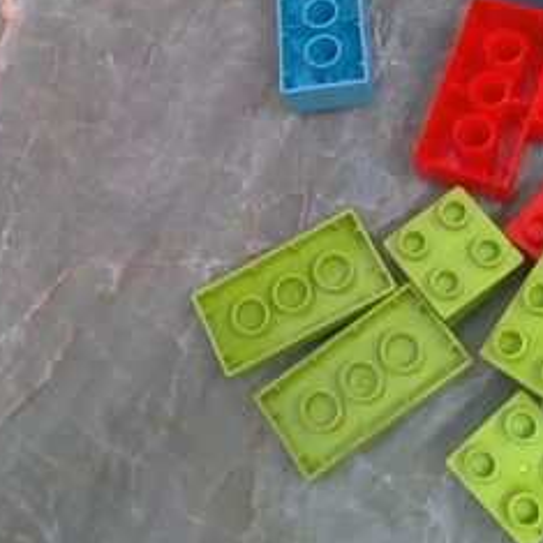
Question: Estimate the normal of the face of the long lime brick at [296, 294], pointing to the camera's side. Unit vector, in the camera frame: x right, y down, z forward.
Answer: x=-0.23, y=-0.27, z=-0.93

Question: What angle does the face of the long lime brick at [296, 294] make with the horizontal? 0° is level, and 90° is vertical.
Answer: 2 deg

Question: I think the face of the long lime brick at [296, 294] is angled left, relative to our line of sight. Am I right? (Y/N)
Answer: Y

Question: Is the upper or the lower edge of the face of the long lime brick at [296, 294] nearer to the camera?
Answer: The lower edge

